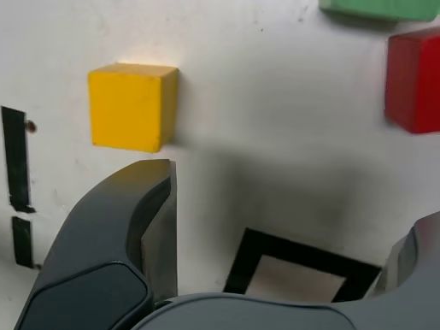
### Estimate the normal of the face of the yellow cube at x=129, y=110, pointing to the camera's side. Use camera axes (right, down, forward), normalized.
x=-0.08, y=0.34, z=-0.94

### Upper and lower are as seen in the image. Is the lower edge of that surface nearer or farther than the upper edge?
farther

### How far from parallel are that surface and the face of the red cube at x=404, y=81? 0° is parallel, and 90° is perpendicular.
84°

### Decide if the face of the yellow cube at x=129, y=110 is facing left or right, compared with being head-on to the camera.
left

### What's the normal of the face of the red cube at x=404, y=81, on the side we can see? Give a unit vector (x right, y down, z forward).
x=-0.99, y=0.16, z=0.03

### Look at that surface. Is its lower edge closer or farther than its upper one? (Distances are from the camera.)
farther

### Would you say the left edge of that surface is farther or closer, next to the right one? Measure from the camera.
farther

